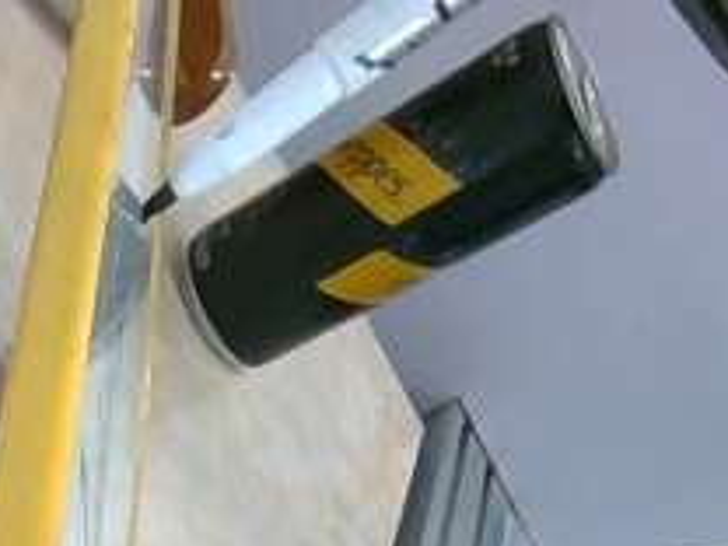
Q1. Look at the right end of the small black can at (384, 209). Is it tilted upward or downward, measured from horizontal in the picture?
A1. Upward.

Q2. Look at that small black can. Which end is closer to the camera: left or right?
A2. The right end.

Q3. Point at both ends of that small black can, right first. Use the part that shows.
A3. (597, 88) and (196, 317)

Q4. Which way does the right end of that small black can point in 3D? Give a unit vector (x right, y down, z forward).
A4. x=0.86, y=-0.43, z=-0.27

